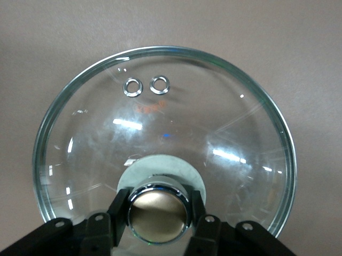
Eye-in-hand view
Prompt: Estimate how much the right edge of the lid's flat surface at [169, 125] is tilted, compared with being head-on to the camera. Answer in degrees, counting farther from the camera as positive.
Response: -1

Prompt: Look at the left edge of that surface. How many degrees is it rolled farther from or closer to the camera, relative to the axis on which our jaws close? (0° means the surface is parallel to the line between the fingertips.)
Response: 0 degrees

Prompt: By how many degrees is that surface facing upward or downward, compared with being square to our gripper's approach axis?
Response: 3 degrees downward

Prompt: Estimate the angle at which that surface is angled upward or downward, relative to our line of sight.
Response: 7 degrees downward

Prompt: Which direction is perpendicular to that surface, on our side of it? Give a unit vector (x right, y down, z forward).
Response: (-0.02, 0.13, -0.99)

